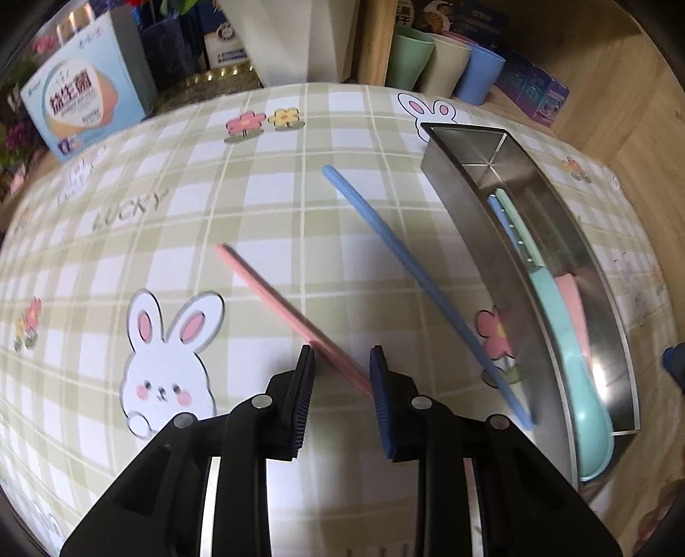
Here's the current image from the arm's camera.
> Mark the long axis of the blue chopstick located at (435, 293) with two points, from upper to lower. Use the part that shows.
(323, 167) and (530, 431)
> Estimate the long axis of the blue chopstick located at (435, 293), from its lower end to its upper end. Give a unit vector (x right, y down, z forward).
[-0.57, -0.76, 0.30]
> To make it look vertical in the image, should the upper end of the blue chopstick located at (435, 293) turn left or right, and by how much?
turn it right by 38°
